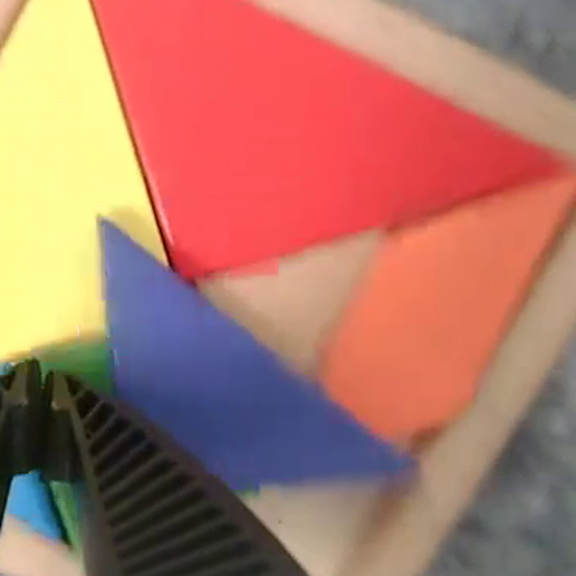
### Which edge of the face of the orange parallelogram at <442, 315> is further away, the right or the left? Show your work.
Normal (right, down, forward): (0.23, 0.08, -0.97)
Result: The right edge.

